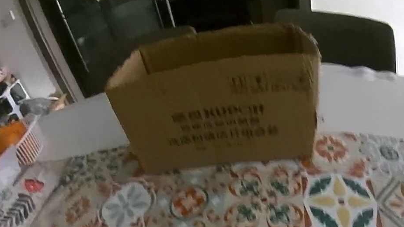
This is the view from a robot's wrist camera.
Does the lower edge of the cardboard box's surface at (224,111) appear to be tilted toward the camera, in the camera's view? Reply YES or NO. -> NO
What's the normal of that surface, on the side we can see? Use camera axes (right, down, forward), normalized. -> x=-0.10, y=0.56, z=-0.82
